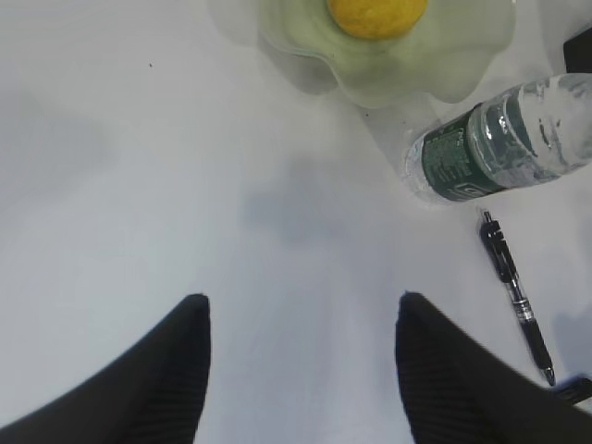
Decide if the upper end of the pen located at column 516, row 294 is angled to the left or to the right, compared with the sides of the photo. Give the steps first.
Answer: Ends: upper column 482, row 212; lower column 553, row 386
Result: Left.
